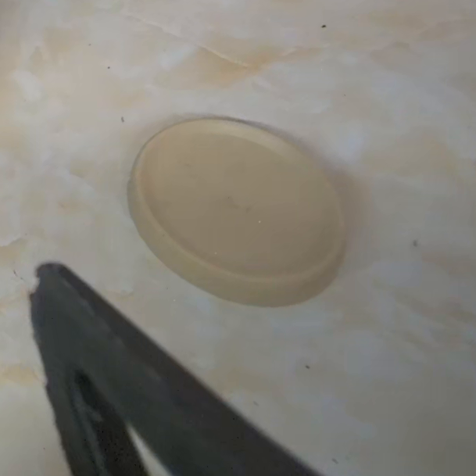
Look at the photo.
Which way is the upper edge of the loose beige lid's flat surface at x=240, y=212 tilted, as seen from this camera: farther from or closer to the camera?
Farther.
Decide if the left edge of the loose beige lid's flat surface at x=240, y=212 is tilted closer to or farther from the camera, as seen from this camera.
Closer.
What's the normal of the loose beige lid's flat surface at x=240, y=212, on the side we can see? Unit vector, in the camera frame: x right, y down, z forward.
x=0.22, y=-0.37, z=-0.90
